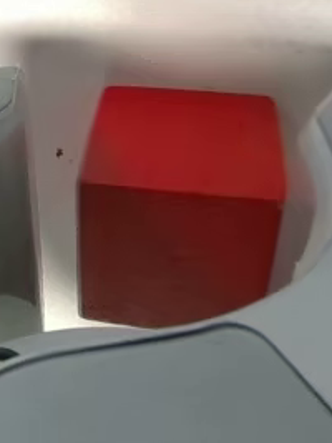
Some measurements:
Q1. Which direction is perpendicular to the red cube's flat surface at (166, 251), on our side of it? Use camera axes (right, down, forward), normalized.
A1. (-0.08, 0.56, -0.83)

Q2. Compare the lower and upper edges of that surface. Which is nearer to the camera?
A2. Upper

